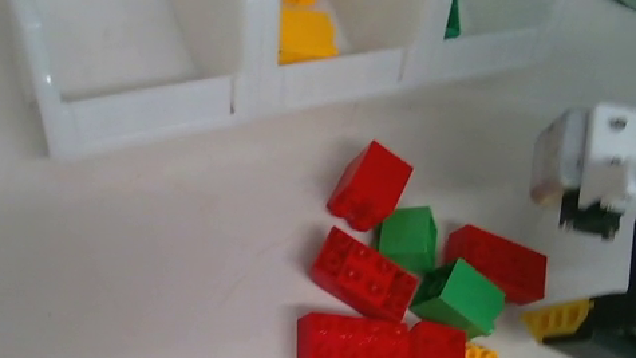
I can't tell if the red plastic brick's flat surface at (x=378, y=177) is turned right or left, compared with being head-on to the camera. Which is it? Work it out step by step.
Normal (right, down, forward): x=0.40, y=-0.44, z=-0.80
Result: Right
